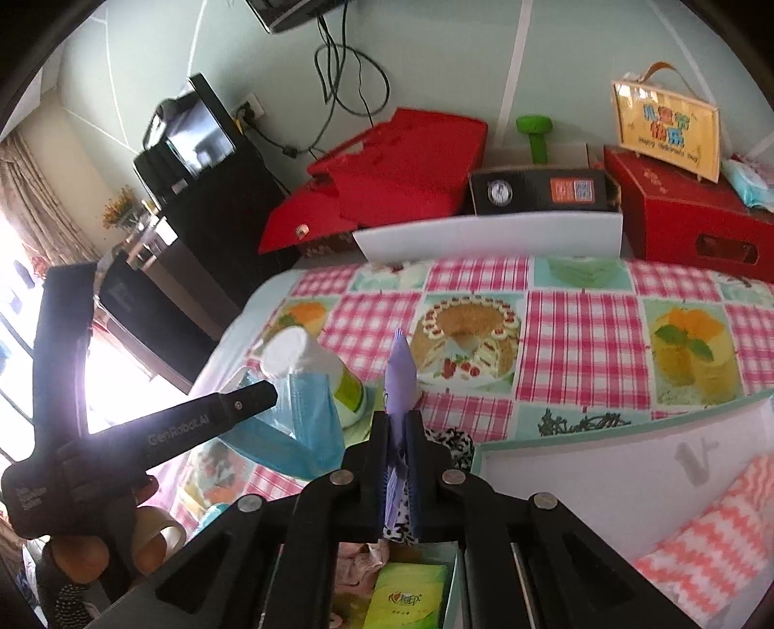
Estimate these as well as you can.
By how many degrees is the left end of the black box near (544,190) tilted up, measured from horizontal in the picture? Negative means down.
-2
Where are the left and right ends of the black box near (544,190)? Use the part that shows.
(470,196) and (616,190)
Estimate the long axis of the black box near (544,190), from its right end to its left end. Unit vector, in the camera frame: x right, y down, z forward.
(-0.90, 0.05, 0.44)
